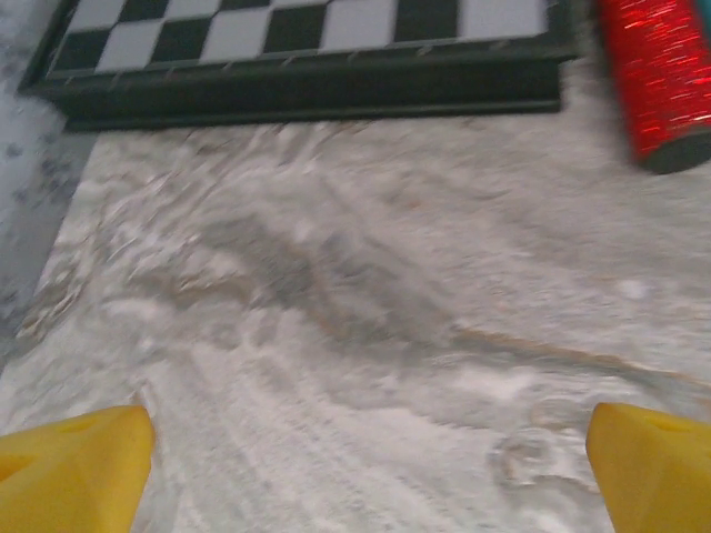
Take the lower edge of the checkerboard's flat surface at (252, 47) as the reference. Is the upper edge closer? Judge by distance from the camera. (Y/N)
N
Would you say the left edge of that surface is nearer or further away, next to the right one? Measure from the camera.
further away
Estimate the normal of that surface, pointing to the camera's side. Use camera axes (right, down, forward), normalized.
[-0.22, -0.33, -0.92]
